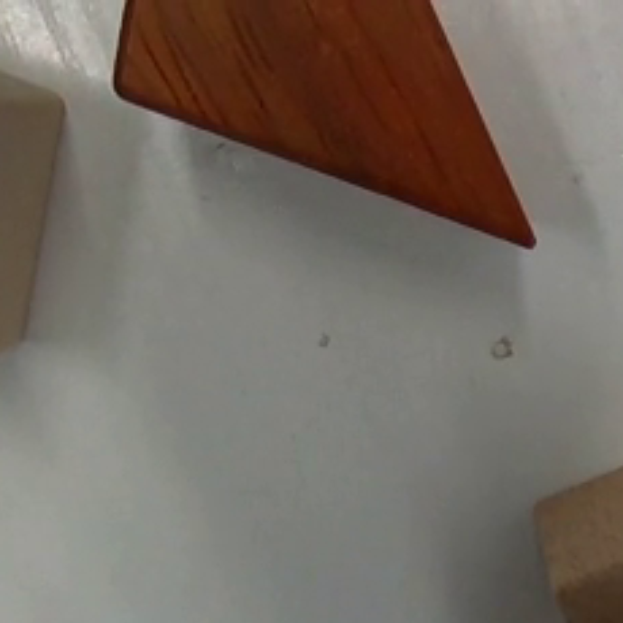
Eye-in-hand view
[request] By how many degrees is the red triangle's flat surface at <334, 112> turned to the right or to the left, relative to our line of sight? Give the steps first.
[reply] Normal (right, down, forward): x=-0.10, y=0.18, z=-0.98
Result: To the left by 4°
